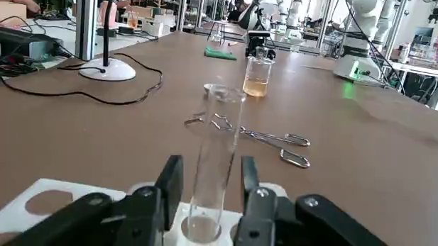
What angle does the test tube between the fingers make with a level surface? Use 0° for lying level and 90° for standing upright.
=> 88 deg
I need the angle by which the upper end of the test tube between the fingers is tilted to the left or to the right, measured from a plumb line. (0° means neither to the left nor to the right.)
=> 0 deg
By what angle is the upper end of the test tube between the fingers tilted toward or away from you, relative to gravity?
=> 2 deg toward
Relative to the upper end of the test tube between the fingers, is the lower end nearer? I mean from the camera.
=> no
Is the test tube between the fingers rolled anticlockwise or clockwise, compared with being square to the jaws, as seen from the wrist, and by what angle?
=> 10 deg clockwise
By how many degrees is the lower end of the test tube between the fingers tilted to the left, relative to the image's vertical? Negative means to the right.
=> 10
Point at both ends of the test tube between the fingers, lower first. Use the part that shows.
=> column 200, row 243 and column 228, row 86
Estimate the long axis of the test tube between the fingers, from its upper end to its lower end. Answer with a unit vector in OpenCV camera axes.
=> (-0.16, 0.89, 0.43)
